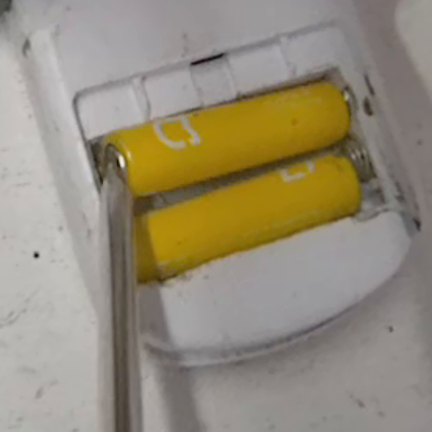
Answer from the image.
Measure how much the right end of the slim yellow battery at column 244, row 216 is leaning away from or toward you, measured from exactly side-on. Away from me by 18 deg
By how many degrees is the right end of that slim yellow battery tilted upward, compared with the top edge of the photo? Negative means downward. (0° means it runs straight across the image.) 19
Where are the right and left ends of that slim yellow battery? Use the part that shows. column 360, row 177 and column 131, row 254
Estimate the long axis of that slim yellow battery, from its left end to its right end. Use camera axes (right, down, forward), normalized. (0.91, -0.30, 0.28)
